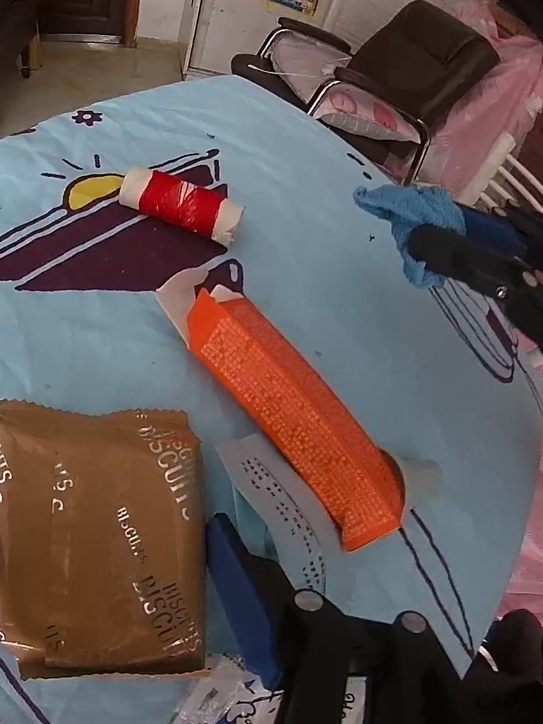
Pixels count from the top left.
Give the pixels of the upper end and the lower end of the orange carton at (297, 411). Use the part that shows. (191, 298) and (388, 535)
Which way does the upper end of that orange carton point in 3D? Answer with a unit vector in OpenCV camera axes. x=-0.68, y=-0.72, z=0.14
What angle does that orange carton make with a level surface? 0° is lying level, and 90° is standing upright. 6°.
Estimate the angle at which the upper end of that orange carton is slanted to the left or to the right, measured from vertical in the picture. 40° left.
